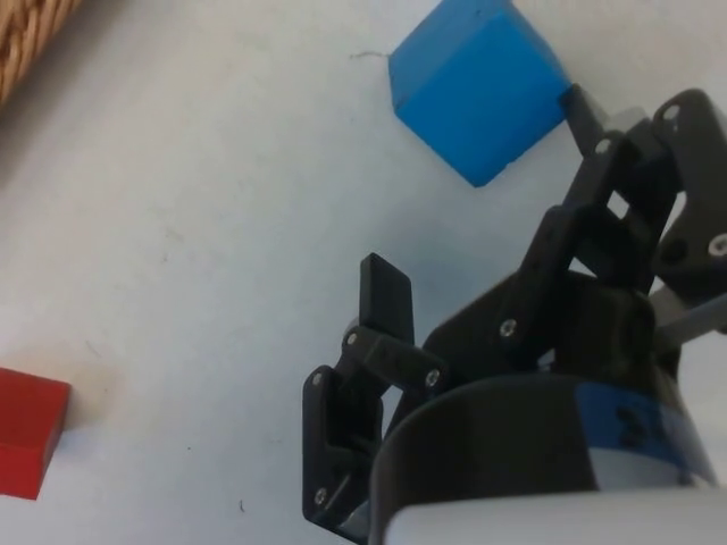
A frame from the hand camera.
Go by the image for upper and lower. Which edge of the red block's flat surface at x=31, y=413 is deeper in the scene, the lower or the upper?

upper

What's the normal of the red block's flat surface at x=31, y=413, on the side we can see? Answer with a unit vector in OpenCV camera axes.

(0.38, -0.72, -0.58)

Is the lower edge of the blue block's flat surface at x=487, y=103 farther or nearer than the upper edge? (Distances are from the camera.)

farther

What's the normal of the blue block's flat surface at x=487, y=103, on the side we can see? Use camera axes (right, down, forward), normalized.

(-0.01, 0.63, -0.78)

